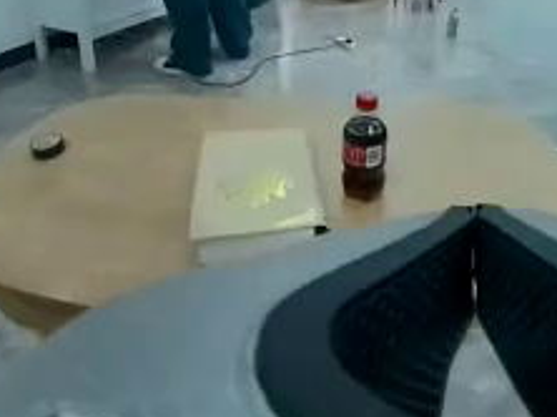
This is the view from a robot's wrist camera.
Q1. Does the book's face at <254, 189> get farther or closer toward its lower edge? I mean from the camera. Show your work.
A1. Normal (right, down, forward): x=-0.06, y=-0.73, z=-0.68
Result: closer

